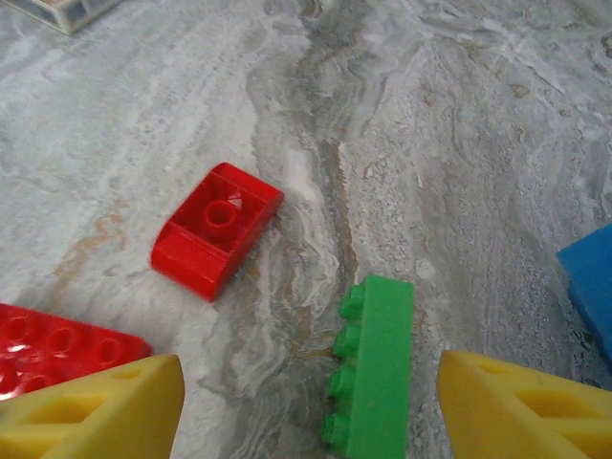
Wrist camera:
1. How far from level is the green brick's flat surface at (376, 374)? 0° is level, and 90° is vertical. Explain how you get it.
Normal (right, down, forward): x=0.09, y=-0.46, z=-0.88
Up: x=0.13, y=-0.46, z=-0.88
Result: 2 degrees
